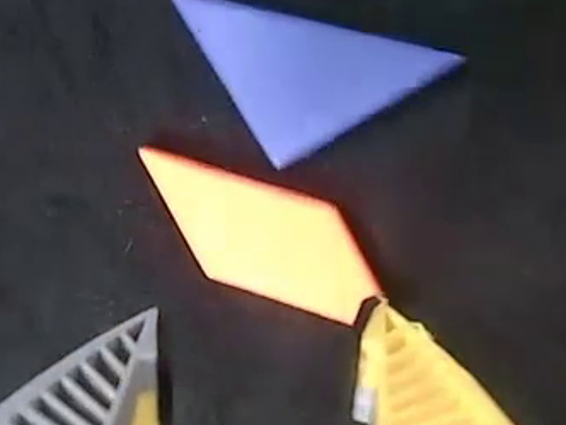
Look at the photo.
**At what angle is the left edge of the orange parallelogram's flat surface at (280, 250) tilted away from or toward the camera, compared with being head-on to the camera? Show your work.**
Normal (right, down, forward): (-0.08, 0.29, -0.95)
Result: 5 deg away.

